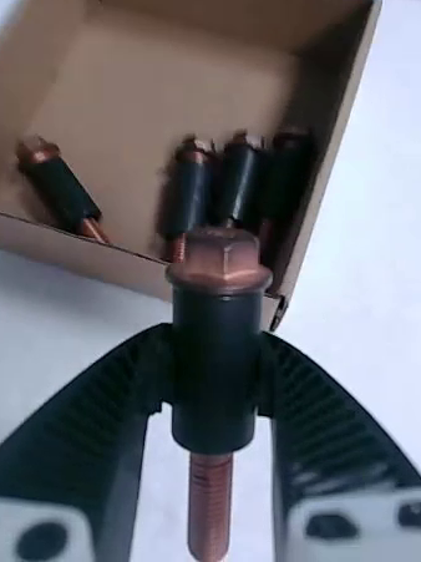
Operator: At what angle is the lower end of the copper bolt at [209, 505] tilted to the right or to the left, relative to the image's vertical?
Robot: 0 degrees
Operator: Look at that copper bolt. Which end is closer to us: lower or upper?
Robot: the upper end
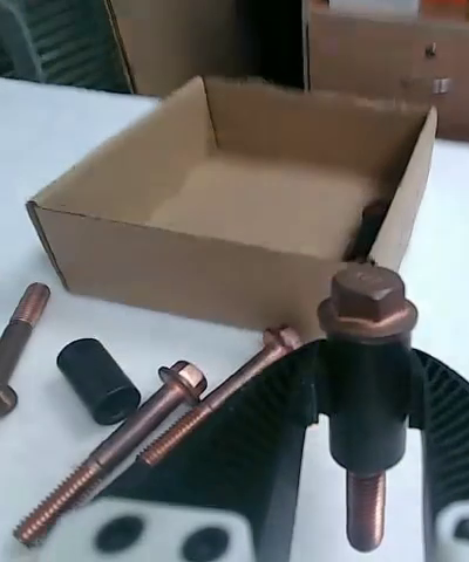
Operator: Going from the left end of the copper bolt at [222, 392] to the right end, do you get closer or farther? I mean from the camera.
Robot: farther
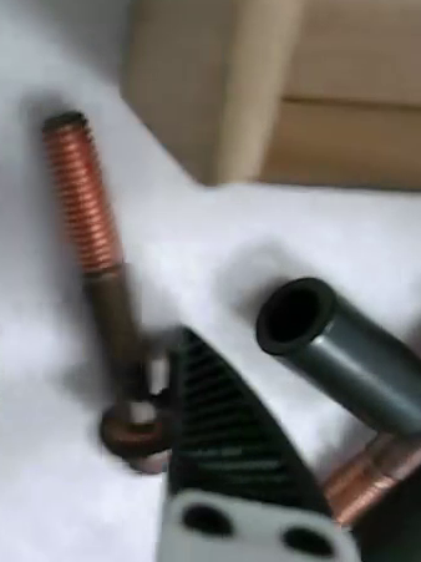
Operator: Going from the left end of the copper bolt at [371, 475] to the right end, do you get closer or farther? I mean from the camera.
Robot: closer
